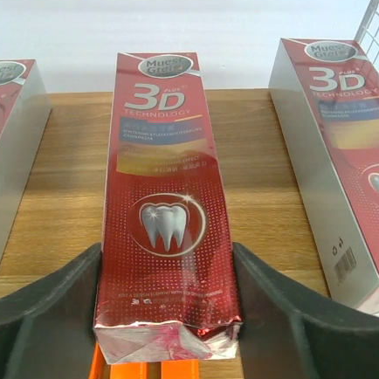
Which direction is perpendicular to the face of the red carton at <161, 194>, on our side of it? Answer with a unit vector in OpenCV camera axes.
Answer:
(0.05, -0.68, -0.73)
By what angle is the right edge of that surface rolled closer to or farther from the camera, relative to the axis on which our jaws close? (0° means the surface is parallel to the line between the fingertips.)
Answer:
1 degree farther from the camera.
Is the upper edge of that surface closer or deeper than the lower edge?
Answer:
Deeper.
